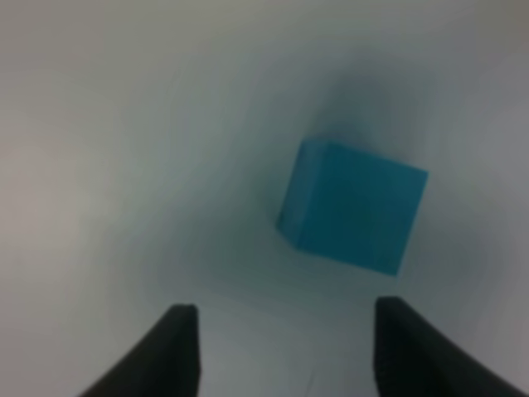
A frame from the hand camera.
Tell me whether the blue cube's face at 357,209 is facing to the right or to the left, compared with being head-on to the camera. right
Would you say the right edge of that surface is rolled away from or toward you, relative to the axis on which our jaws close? away
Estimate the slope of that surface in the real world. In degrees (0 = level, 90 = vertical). 0 deg
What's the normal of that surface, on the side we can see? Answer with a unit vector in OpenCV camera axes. (0.17, 0.09, -0.98)
